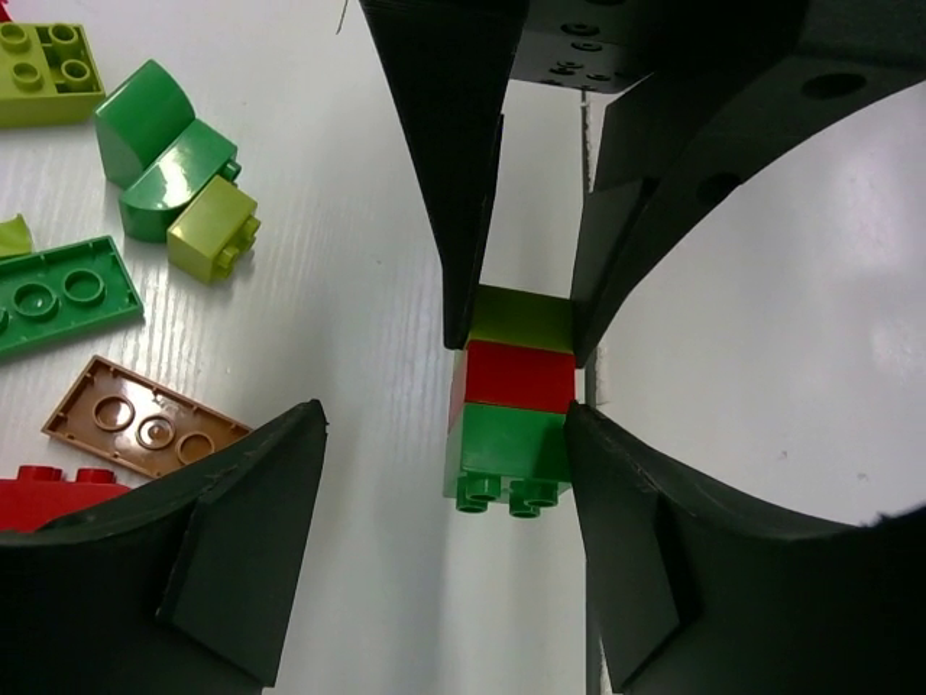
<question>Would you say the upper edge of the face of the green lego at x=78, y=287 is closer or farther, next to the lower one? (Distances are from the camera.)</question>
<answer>Farther.</answer>
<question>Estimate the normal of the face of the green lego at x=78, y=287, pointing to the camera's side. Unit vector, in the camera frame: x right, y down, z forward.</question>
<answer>[0.45, -0.20, -0.87]</answer>
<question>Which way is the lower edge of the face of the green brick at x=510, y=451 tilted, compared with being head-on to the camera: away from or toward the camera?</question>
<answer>Toward.</answer>
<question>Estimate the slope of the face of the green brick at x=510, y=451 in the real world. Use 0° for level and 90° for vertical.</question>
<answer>18 degrees.</answer>
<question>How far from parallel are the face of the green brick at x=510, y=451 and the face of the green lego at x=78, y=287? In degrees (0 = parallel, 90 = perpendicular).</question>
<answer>21 degrees.</answer>
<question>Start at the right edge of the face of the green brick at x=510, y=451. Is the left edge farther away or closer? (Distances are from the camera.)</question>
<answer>Closer.</answer>
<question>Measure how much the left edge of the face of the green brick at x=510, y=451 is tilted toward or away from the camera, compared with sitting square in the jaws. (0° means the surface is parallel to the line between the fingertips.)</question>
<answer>Toward by 10 degrees.</answer>
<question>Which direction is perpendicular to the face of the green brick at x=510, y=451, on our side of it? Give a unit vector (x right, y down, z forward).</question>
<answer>[0.16, -0.41, -0.90]</answer>
